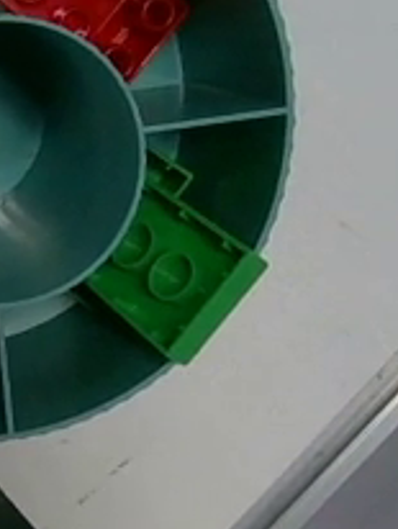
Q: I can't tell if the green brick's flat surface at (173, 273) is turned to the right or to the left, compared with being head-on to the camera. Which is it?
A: To the left
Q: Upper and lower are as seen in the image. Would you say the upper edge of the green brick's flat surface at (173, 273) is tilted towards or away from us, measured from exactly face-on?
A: Away from us
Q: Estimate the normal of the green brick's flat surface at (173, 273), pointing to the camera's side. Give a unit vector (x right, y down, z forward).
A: (-0.35, -0.30, -0.89)
